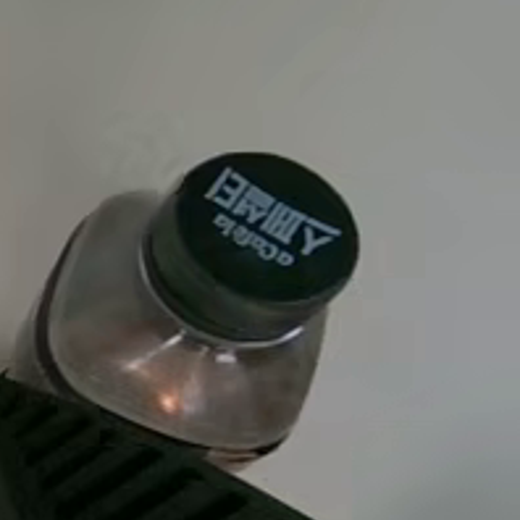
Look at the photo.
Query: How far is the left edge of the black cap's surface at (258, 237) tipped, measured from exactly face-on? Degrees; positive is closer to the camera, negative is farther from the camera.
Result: 25
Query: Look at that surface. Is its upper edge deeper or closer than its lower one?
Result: deeper
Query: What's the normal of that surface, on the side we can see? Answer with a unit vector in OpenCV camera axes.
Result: [0.39, -0.43, -0.81]
